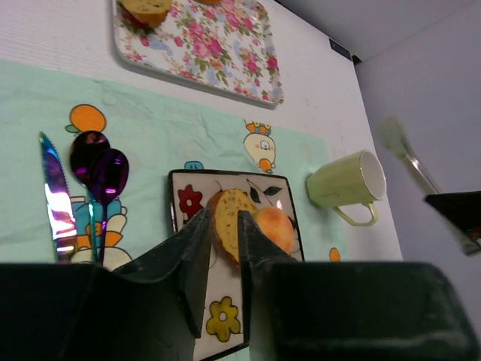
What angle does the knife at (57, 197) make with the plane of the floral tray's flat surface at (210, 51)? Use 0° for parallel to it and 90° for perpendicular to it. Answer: 0 degrees
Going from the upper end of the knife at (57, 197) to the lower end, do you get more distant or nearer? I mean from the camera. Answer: nearer
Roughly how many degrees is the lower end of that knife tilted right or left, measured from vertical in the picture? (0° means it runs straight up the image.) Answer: right by 10 degrees
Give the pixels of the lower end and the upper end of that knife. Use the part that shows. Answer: (68, 261) and (46, 132)
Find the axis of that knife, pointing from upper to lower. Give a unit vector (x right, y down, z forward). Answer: (0.23, 0.97, -0.11)
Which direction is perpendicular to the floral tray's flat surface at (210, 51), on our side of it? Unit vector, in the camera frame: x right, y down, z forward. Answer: (0.65, -0.24, -0.72)
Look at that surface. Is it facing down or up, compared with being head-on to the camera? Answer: up
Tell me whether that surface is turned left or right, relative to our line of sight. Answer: right
